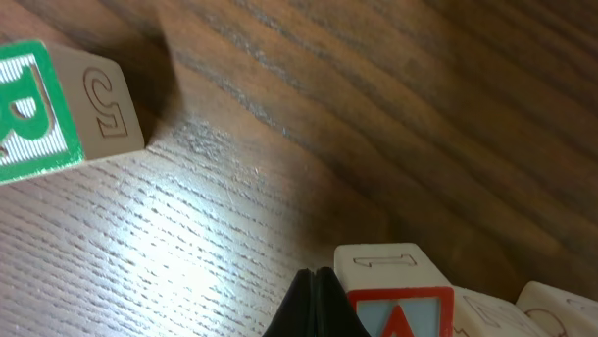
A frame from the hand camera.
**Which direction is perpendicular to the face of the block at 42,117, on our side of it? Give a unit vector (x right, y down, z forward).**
[0.00, 0.15, -0.99]

